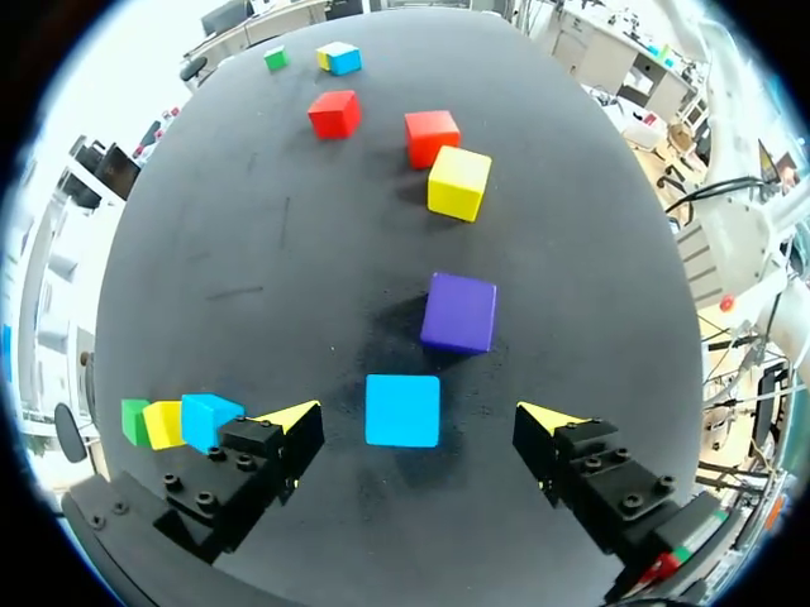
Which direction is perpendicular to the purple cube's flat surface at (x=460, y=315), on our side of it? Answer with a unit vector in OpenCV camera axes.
x=-0.05, y=-0.24, z=-0.97
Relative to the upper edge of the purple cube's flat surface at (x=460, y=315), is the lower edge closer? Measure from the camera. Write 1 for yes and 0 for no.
1
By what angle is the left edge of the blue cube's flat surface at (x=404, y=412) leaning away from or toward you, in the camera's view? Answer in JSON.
{"direction": "away", "degrees": 3}
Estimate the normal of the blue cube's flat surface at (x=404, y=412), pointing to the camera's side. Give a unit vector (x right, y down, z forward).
x=-0.05, y=-0.26, z=-0.96
